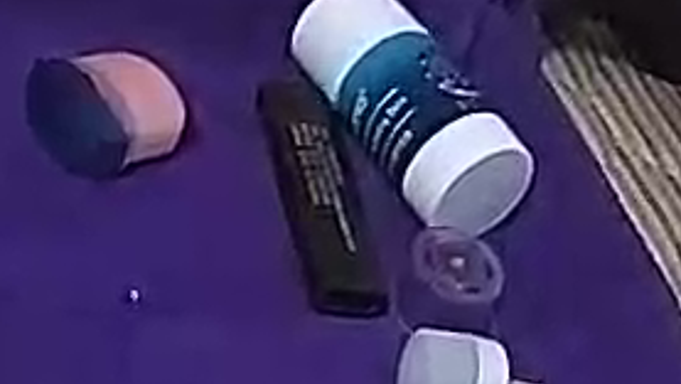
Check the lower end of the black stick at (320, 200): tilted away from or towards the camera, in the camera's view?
Towards the camera
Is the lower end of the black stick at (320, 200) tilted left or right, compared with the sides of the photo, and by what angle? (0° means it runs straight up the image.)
Right by 17°
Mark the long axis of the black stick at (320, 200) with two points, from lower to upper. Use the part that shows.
(356, 322) and (281, 80)
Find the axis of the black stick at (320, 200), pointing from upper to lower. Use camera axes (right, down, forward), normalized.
[0.23, 0.71, -0.66]
